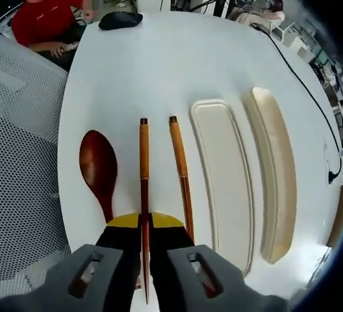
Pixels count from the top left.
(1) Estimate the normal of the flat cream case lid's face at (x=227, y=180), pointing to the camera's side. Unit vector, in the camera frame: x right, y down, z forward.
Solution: x=0.11, y=-0.19, z=-0.97
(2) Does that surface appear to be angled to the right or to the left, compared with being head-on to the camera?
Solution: Right
